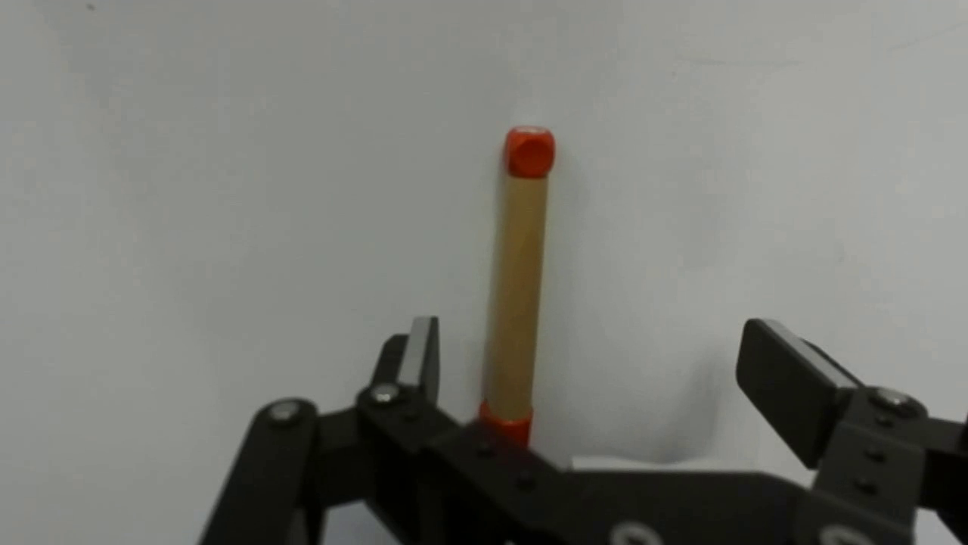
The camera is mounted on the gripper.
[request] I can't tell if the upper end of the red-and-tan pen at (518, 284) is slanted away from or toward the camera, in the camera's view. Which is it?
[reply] Toward the camera.
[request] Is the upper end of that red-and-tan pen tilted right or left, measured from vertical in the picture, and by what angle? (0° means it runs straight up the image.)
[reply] Right by 5 deg.
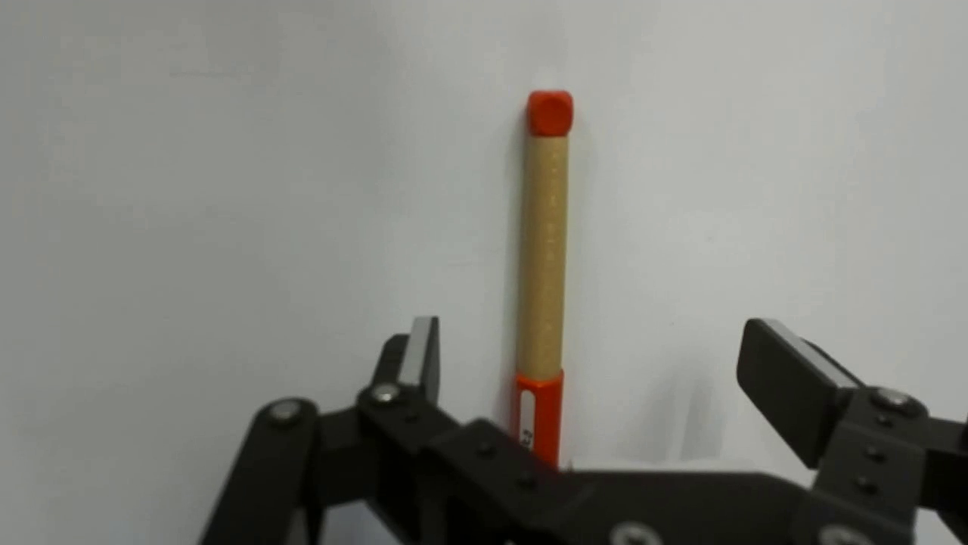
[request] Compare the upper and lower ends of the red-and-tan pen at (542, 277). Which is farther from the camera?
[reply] The lower end.
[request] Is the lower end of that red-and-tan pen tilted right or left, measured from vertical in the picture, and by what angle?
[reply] Left by 2 deg.
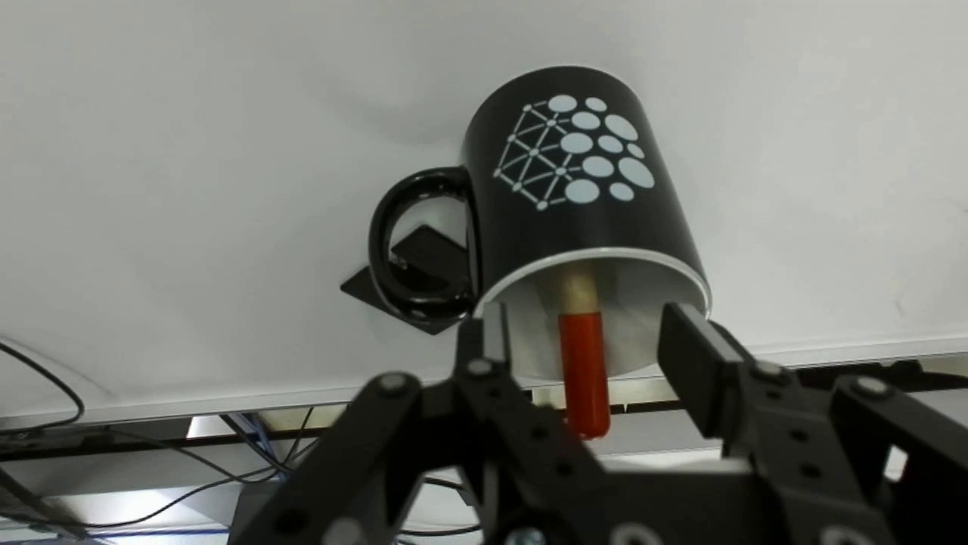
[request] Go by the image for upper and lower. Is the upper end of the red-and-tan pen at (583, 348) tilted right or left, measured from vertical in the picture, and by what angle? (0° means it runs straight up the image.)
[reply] Left by 6 deg.
